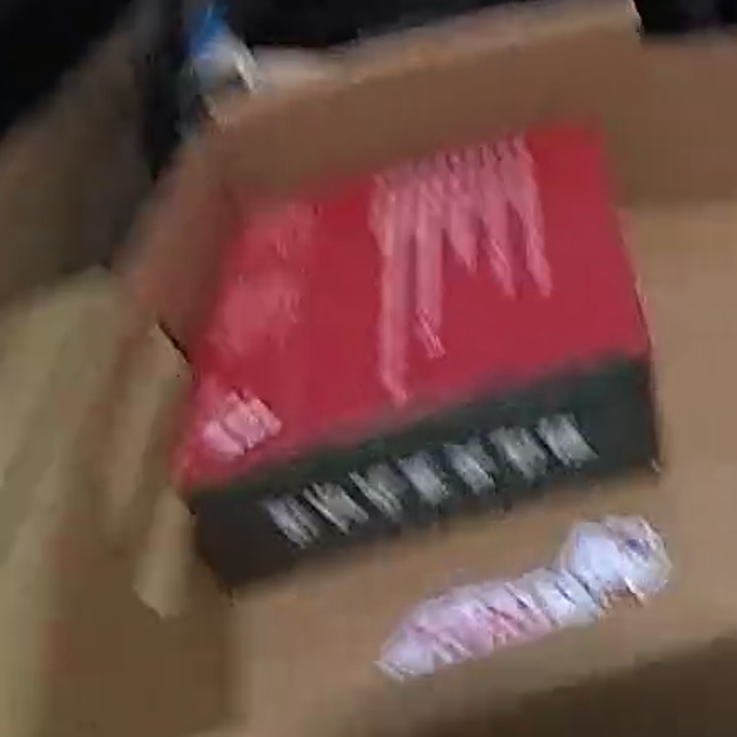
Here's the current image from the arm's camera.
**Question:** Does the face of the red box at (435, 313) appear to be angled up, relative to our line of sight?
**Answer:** yes

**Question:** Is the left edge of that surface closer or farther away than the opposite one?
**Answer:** farther away

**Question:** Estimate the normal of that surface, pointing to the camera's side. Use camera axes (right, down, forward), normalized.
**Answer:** [-0.27, -0.77, -0.58]

